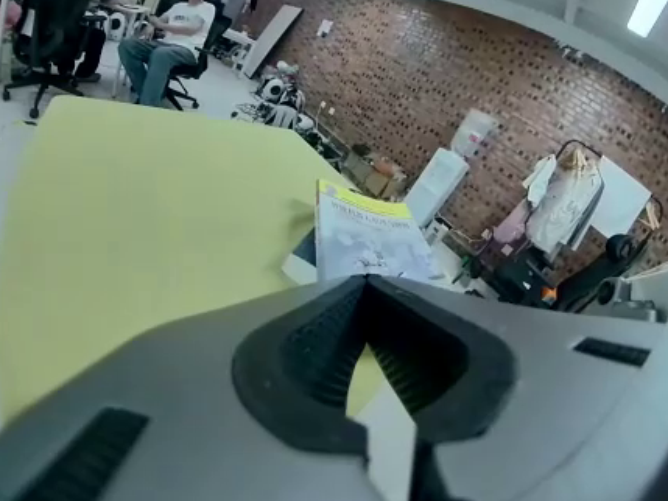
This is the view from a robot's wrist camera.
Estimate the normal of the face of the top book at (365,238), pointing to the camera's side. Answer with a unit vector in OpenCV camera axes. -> x=0.40, y=-0.63, z=-0.67
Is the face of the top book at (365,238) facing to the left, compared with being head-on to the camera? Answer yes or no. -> No
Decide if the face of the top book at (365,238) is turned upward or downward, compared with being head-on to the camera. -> Up
